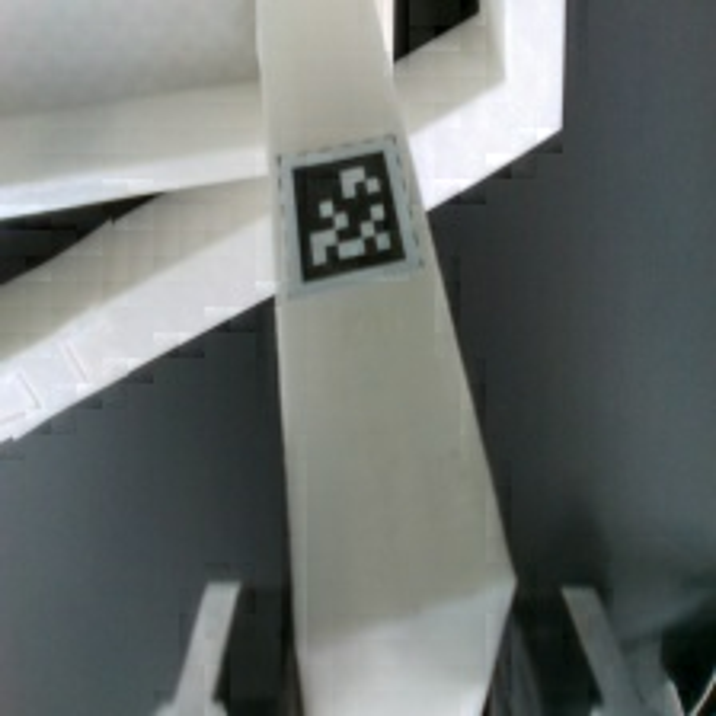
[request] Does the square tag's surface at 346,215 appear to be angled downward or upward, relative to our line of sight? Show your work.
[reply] Normal (right, down, forward): (-0.02, -0.64, -0.77)
Result: Up
